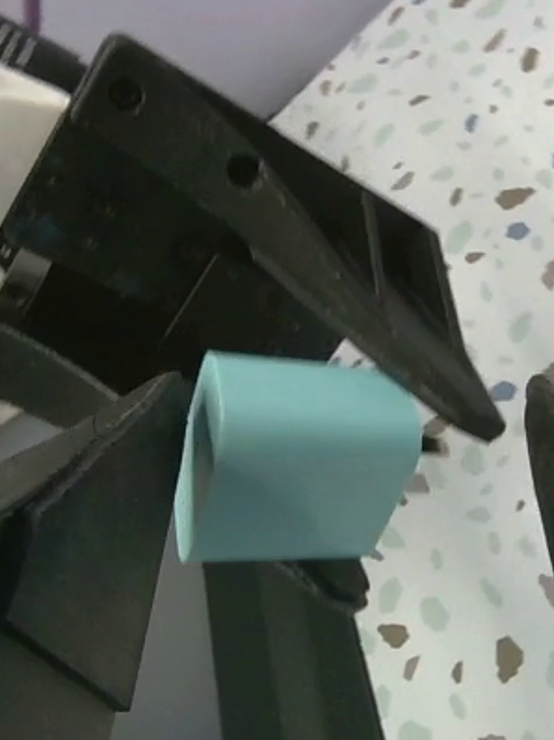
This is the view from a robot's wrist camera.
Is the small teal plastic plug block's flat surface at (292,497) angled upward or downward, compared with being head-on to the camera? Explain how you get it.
Normal (right, down, forward): x=0.15, y=0.59, z=-0.79
Result: downward

